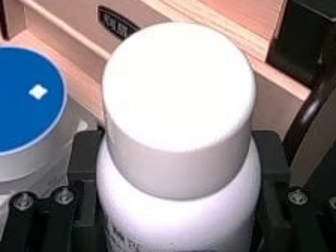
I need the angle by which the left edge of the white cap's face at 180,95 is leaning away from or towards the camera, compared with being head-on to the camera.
1 deg away from the camera.
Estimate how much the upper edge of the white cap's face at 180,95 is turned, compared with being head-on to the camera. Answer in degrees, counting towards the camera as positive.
-36
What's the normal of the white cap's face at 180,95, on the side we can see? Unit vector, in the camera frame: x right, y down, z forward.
x=-0.03, y=-0.55, z=-0.84
